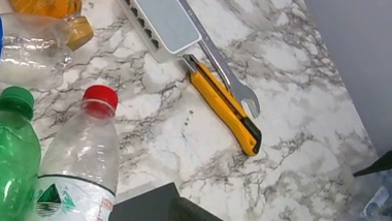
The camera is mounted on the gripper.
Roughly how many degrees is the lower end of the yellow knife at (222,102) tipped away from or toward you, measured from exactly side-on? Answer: 9° away
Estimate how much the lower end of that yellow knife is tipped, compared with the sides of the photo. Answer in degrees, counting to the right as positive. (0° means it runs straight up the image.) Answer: 39
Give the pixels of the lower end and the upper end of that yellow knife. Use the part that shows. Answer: (261,151) and (184,55)
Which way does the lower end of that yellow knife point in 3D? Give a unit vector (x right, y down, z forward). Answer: x=0.61, y=0.78, z=0.13
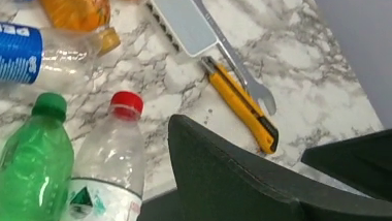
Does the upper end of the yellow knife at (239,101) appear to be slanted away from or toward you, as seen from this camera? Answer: toward
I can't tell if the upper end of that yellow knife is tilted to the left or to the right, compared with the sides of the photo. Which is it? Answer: left
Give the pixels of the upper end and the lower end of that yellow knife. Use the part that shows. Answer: (203,56) and (278,149)
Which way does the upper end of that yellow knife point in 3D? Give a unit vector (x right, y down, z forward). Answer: x=-0.60, y=-0.79, z=-0.16
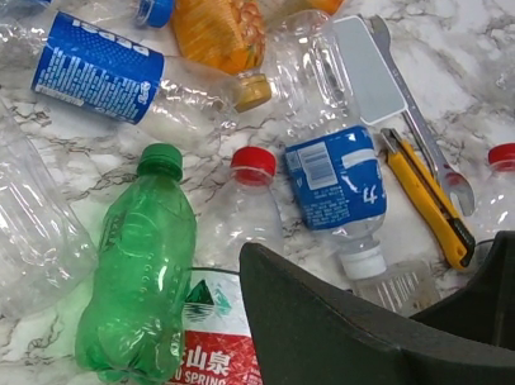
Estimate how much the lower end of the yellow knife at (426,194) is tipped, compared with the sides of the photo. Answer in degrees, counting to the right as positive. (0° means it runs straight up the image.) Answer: 33
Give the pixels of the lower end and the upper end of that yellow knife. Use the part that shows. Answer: (472,265) and (383,129)
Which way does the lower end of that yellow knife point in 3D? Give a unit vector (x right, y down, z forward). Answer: x=0.51, y=0.86, z=0.06
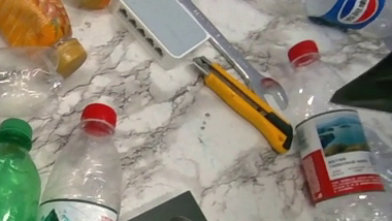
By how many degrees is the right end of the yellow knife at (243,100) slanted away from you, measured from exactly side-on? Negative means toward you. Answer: 6
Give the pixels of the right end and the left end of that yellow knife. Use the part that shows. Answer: (294,144) and (195,58)
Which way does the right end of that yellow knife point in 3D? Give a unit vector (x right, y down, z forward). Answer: x=0.74, y=0.67, z=0.04
